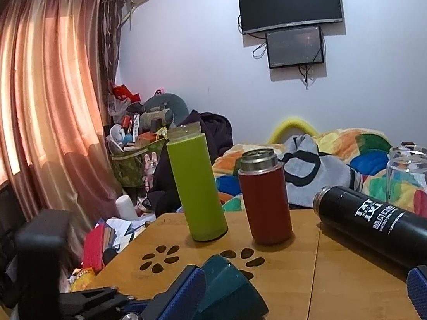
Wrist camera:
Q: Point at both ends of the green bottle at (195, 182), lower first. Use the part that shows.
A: (211, 240) and (184, 125)
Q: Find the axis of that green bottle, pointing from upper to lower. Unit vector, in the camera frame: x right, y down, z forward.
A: [0.20, 0.96, 0.18]
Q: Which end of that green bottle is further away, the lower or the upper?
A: The lower end.
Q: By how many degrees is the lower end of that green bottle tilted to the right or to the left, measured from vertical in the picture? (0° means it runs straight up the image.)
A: 13 degrees to the right.
